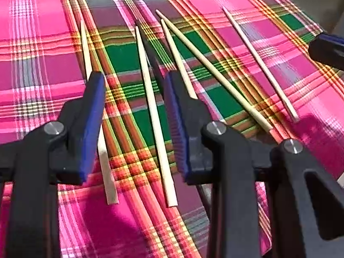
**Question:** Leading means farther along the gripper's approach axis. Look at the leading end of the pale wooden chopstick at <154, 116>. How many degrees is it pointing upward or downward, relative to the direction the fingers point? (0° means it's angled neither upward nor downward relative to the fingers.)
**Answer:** Up by 20 degrees.

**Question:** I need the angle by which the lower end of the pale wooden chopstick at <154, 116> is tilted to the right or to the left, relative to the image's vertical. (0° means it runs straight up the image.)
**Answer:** Right by 11 degrees.

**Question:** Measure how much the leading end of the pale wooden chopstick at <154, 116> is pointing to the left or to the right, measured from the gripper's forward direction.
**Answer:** Left by 7 degrees.

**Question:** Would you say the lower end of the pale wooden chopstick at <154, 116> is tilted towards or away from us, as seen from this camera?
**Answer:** Towards.

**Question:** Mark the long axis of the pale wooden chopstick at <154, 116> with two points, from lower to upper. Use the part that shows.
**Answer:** <172, 206> and <136, 25>

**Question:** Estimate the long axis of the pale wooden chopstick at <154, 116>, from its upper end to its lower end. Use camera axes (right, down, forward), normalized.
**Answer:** x=0.21, y=0.87, z=-0.44

